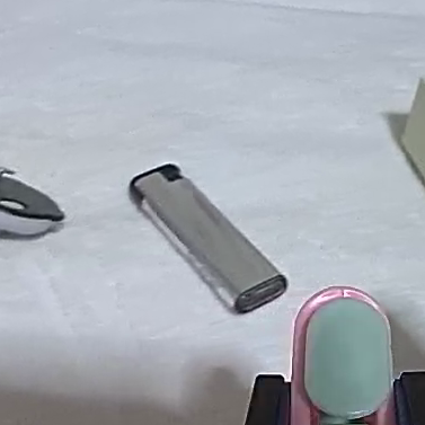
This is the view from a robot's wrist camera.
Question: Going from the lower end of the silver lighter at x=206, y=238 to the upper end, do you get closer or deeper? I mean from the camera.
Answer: deeper

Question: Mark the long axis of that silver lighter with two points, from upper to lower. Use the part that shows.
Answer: x=146, y=167 and x=267, y=308

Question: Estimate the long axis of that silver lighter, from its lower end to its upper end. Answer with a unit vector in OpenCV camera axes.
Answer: (-0.51, -0.57, 0.64)

